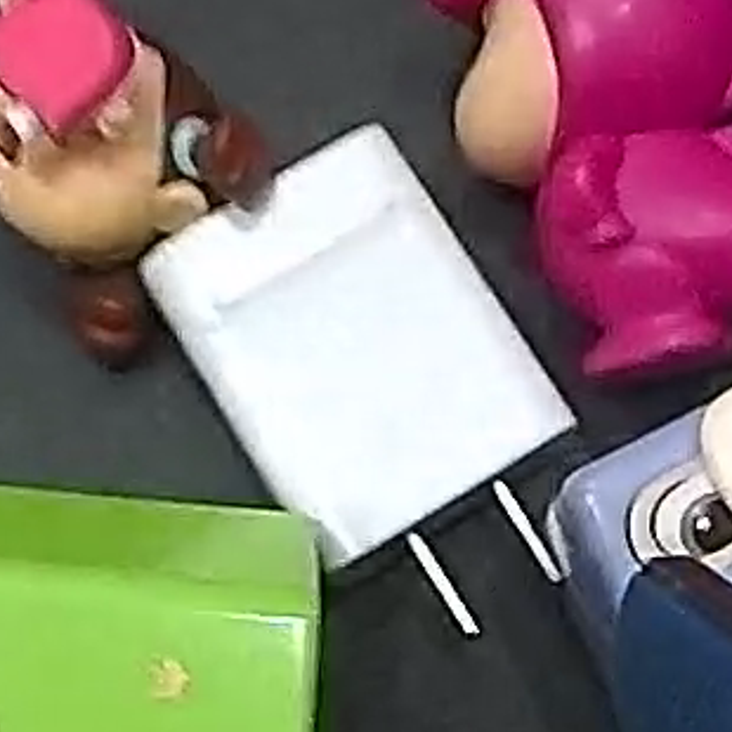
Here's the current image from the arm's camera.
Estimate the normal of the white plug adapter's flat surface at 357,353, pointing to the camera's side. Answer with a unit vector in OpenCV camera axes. [0.01, -0.23, -0.97]
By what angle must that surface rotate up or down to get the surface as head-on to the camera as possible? turn it down by 14 degrees
